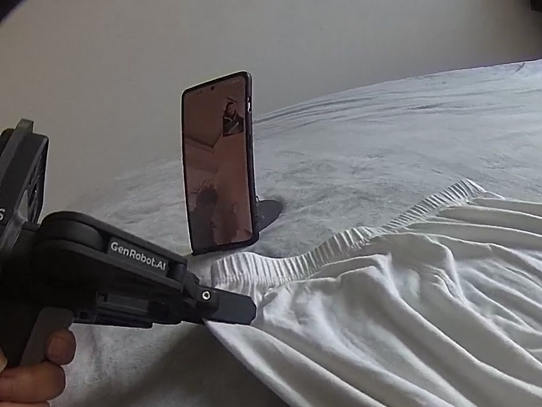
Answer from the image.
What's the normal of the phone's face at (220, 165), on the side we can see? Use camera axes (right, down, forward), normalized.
(-0.43, 0.07, -0.90)
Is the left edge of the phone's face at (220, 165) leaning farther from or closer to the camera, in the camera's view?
Farther.
